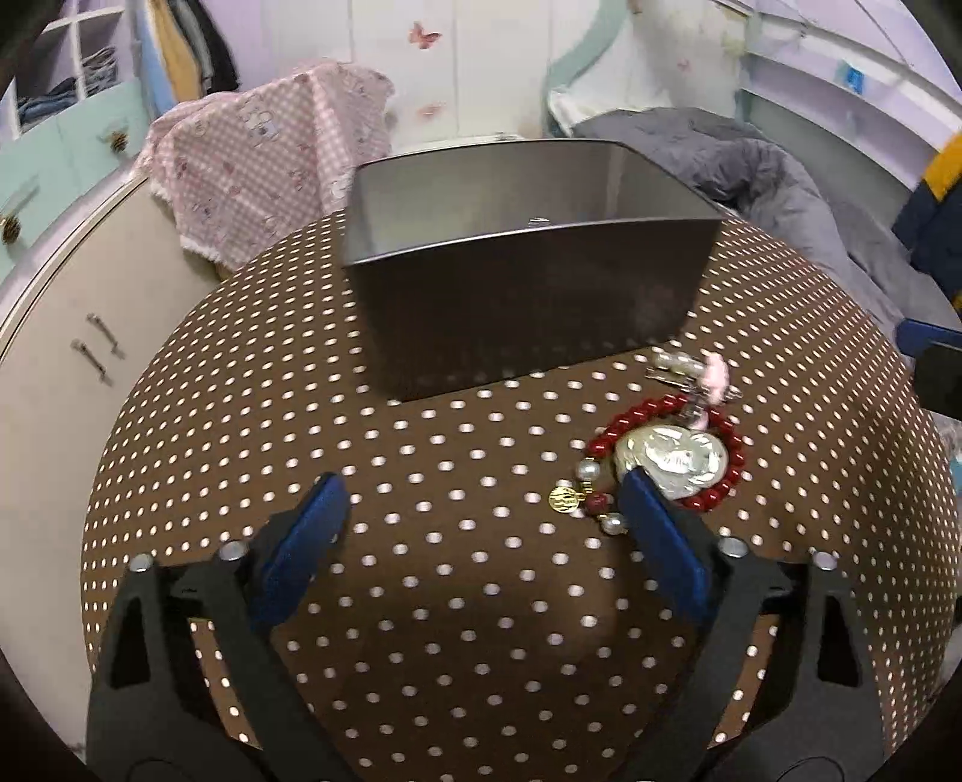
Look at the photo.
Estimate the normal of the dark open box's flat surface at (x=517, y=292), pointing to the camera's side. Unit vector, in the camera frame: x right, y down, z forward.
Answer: x=0.23, y=0.78, z=-0.58
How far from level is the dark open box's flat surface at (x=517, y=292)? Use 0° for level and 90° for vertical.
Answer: 90°
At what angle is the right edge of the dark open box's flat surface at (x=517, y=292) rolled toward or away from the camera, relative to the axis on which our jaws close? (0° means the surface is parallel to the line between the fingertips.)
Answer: 14° away from the camera
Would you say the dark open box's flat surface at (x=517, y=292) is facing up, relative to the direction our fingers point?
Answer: no
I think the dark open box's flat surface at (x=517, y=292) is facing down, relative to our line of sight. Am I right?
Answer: yes
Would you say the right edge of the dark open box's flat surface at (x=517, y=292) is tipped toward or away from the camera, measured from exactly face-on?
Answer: away from the camera
